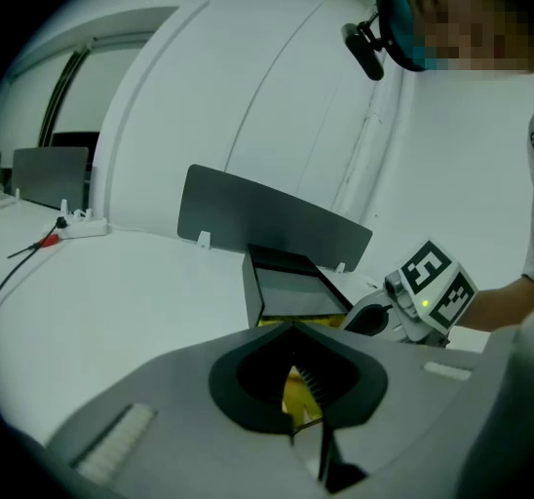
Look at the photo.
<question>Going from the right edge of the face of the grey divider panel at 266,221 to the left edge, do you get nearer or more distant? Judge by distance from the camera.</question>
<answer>nearer</answer>
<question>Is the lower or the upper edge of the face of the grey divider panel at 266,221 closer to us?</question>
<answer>upper</answer>
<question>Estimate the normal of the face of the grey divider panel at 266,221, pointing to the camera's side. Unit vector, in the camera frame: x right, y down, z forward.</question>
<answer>x=0.18, y=0.42, z=-0.89</answer>
